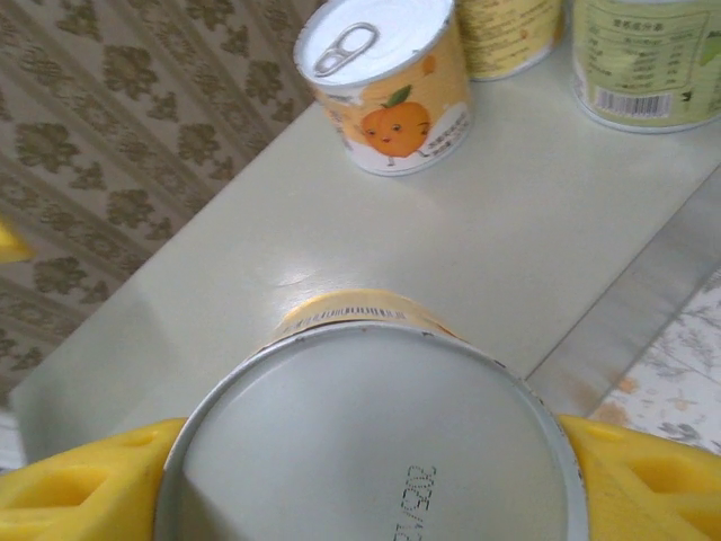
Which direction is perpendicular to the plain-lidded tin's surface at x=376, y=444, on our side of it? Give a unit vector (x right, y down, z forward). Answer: (0.02, -0.09, -1.00)
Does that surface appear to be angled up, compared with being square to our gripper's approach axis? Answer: yes
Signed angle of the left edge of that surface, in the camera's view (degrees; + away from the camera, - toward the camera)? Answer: -3
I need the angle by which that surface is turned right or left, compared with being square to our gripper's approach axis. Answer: right by 2 degrees
